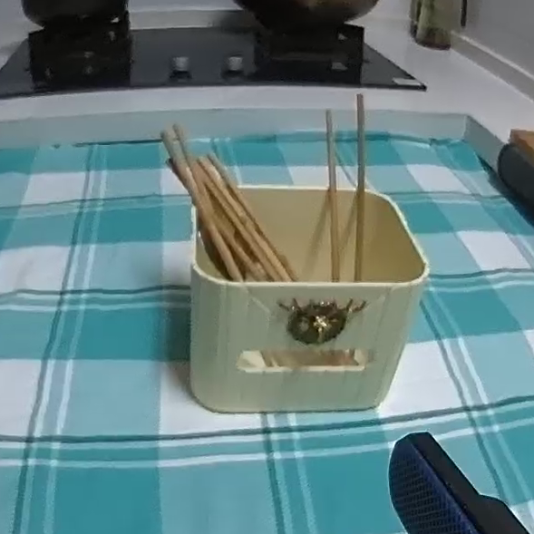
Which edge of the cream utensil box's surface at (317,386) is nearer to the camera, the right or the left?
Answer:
left
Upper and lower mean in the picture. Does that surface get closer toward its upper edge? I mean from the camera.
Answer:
yep
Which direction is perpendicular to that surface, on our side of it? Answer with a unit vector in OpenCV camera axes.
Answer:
(0.10, 0.59, -0.80)
